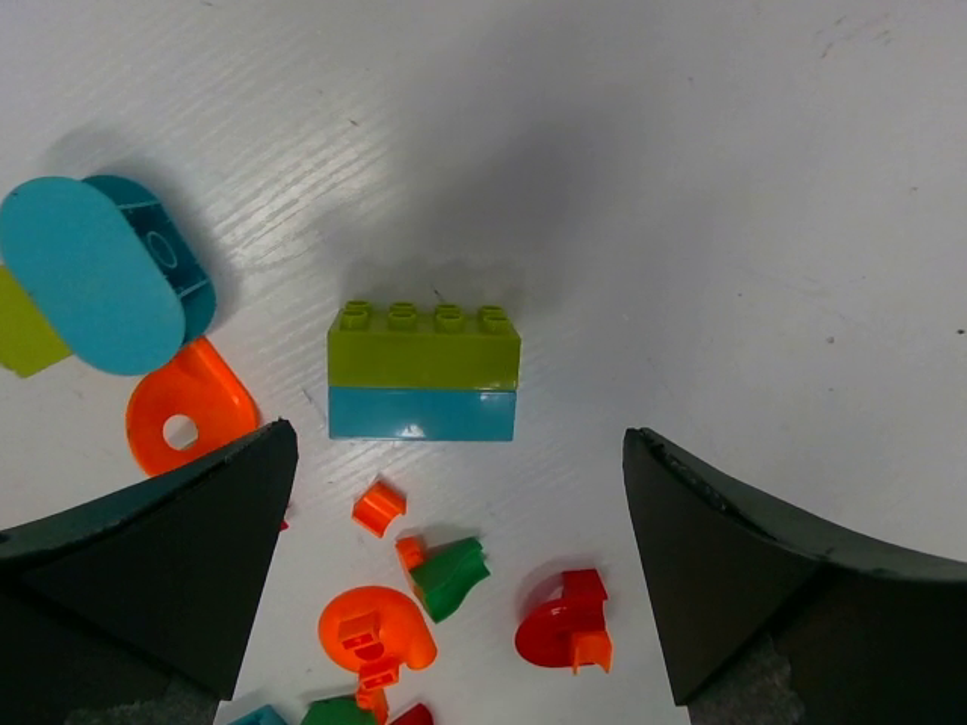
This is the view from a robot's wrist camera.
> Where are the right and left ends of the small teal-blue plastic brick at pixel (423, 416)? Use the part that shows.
(515, 418) and (328, 413)
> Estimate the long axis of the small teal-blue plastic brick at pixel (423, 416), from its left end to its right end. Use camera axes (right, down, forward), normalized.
x=0.99, y=0.03, z=0.13
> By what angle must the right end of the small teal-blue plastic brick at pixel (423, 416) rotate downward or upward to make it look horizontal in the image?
turn it 1 degree upward
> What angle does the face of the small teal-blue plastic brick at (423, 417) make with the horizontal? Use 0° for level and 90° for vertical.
1 degree
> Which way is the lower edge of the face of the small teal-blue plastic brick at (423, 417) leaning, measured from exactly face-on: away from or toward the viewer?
away from the viewer
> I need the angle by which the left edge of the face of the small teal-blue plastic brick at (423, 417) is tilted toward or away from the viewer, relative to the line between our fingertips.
7 degrees toward the viewer
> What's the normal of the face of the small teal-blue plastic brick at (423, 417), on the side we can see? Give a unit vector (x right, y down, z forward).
x=0.11, y=0.31, z=-0.94
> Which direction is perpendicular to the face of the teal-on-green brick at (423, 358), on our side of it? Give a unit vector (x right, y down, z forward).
x=0.11, y=0.29, z=-0.95
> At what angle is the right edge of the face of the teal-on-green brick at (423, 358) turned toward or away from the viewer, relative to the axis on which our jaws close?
7 degrees away from the viewer
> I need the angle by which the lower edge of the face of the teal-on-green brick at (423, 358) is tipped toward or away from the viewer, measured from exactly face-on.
17 degrees away from the viewer
